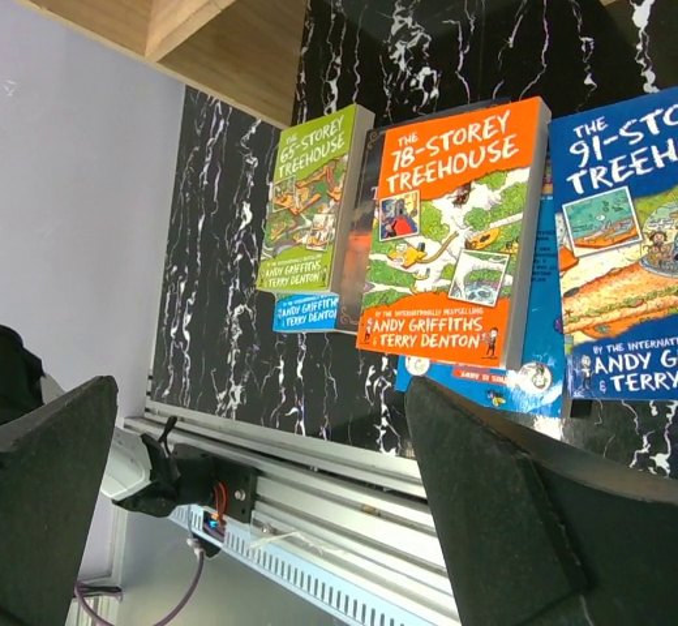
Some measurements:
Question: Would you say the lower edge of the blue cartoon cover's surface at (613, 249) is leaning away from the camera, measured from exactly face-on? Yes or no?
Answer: No.

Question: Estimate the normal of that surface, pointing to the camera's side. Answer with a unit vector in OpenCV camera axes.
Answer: (-0.50, -0.14, -0.85)

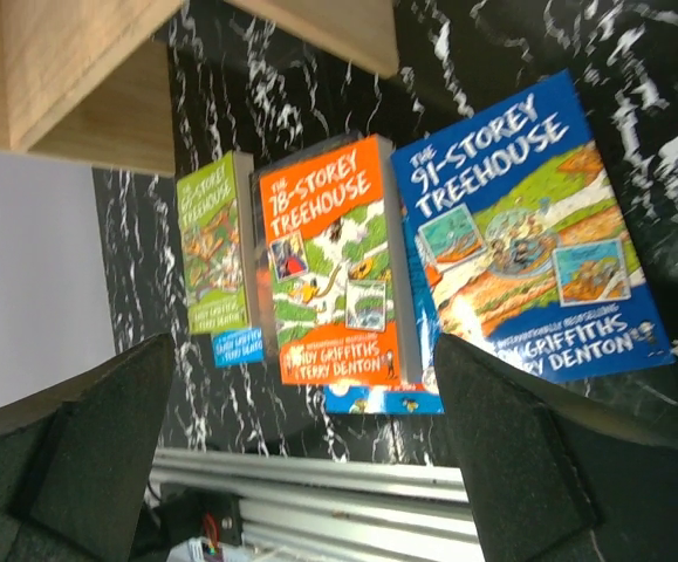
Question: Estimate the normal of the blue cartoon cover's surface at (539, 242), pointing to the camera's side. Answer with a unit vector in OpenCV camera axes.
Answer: (-0.48, 0.00, -0.88)

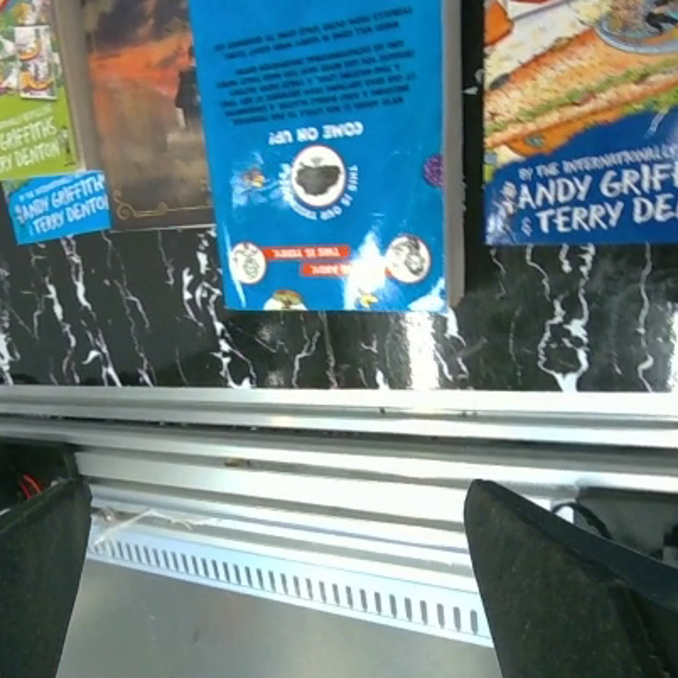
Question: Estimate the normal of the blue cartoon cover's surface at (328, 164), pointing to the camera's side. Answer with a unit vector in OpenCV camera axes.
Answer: (-0.39, 0.27, -0.88)

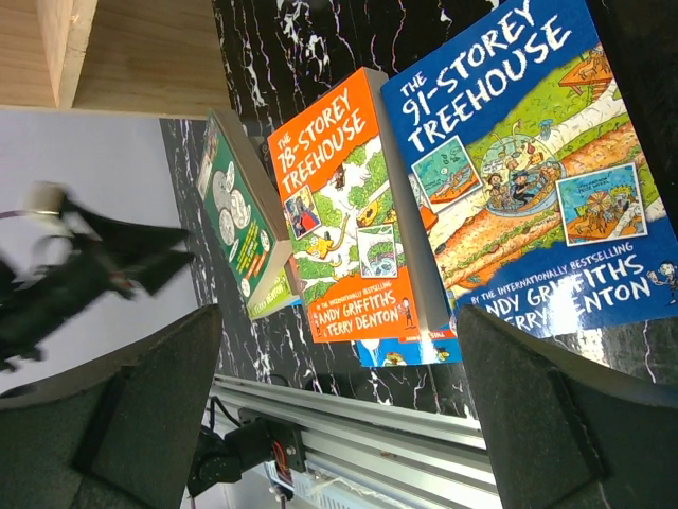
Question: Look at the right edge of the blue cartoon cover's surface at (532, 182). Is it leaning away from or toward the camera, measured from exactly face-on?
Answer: Toward the camera.

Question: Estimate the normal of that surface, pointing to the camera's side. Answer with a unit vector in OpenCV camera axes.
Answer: (-0.64, 0.11, -0.76)

